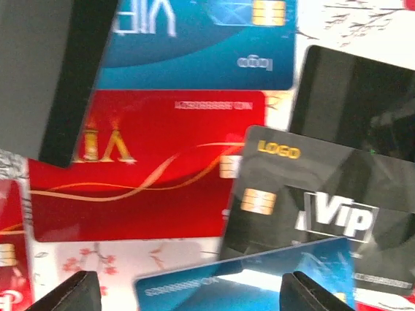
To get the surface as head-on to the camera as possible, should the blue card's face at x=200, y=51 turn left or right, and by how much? turn it left by 8 degrees
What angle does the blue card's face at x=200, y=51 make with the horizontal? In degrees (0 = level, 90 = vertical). 0 degrees
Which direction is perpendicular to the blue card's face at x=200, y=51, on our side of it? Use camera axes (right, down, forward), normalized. x=0.15, y=0.07, z=-0.99
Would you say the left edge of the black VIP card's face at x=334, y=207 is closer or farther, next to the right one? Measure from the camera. closer
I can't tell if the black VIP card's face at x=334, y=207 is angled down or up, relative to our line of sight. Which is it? down
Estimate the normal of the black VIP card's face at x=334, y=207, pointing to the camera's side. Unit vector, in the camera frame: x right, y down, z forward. x=0.16, y=0.08, z=-0.98
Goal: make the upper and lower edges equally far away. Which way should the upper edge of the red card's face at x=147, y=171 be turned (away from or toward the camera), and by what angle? turn it away from the camera by 7 degrees
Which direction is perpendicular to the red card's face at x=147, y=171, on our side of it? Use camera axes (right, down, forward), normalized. x=0.15, y=0.08, z=-0.99
